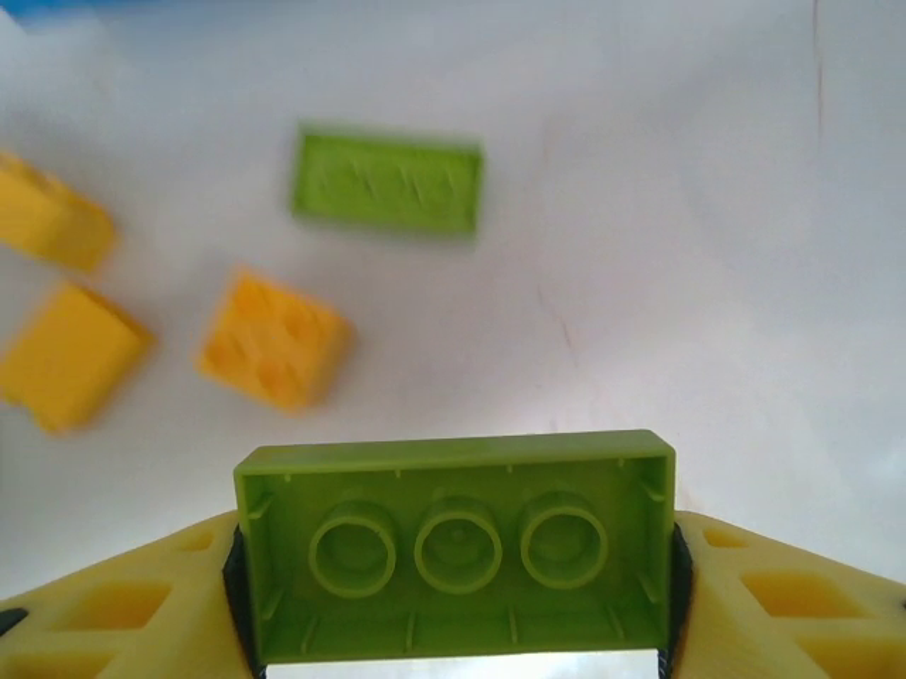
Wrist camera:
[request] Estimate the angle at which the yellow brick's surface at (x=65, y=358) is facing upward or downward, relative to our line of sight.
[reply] 4 degrees upward
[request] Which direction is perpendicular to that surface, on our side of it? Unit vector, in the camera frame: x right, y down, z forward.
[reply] [0.05, -0.09, -0.99]
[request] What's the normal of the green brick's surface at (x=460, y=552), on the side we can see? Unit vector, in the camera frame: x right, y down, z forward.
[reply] [0.00, 0.14, -0.99]
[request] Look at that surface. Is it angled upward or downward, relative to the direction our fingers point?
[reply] Upward
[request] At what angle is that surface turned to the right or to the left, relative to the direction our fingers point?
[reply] 1 degree to the right
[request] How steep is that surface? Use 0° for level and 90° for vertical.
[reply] 14 degrees
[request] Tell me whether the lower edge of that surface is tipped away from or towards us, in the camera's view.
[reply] Away from us
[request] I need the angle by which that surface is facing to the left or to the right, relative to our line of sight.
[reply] 1 degree to the right
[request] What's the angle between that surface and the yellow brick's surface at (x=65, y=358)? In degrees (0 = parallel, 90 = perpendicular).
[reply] 13 degrees
